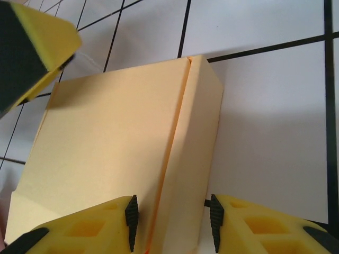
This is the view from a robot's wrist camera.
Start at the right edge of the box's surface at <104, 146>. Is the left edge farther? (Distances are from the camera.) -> yes
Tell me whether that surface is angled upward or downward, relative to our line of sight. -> upward
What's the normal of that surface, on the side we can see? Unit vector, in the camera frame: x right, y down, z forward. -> x=-0.53, y=-0.31, z=-0.79
